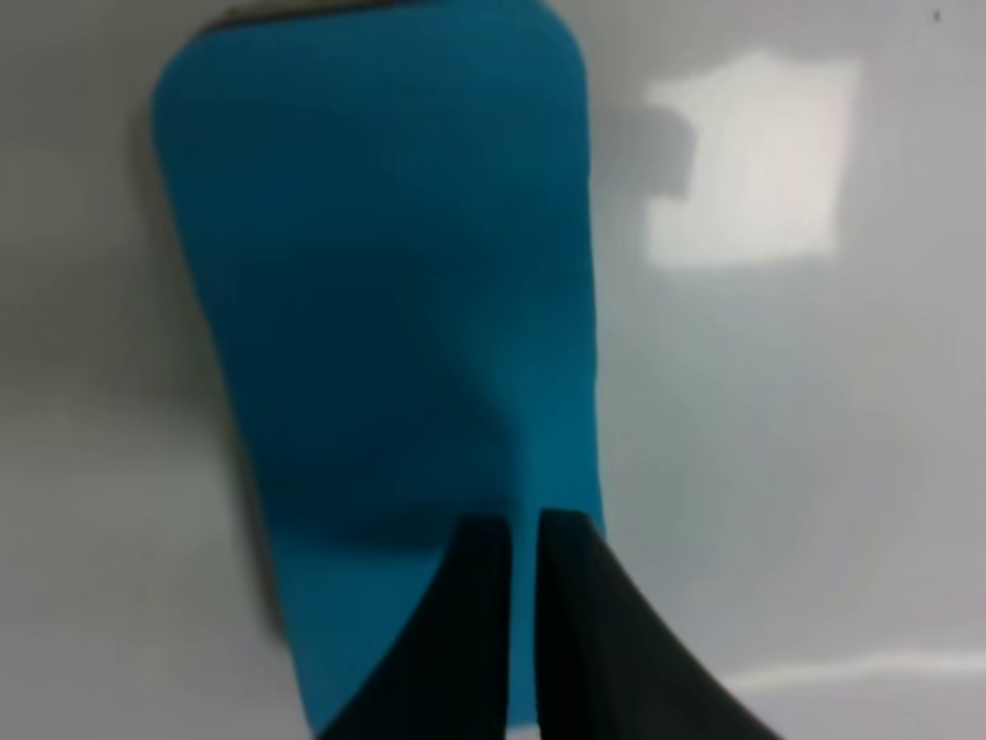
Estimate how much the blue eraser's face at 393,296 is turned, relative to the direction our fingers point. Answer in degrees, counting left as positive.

-5

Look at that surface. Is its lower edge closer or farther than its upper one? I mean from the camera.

farther

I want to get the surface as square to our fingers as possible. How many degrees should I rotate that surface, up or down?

turn it 3° up

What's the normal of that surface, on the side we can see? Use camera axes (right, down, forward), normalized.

x=0.09, y=0.43, z=-0.90

